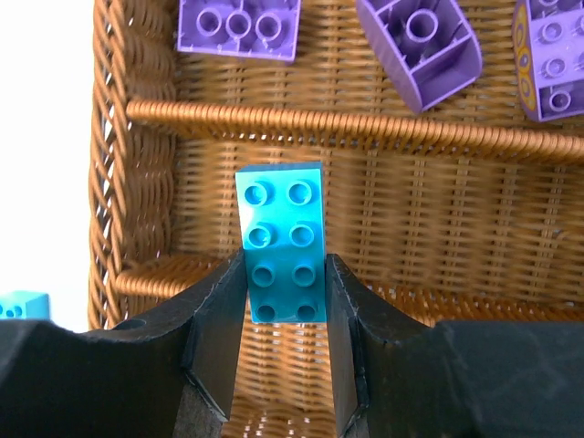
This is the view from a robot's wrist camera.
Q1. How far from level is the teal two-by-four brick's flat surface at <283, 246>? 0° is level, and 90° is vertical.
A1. 7 deg.

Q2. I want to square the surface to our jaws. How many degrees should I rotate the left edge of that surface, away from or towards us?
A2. Turn it 3 deg towards us.

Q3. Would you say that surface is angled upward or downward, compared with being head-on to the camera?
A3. Down.

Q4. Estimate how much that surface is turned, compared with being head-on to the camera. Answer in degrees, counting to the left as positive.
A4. 6

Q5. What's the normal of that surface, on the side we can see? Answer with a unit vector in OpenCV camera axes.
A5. [-0.08, 0.20, -0.98]

